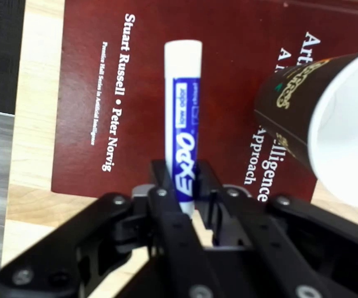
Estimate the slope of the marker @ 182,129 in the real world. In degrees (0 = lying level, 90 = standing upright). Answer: 6°
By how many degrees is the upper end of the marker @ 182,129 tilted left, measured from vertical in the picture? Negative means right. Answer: 0
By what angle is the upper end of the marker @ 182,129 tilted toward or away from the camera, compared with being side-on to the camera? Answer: toward by 9°
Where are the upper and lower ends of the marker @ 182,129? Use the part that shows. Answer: 183,40 and 181,216
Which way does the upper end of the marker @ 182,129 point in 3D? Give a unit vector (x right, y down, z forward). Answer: (0.00, -0.98, -0.21)
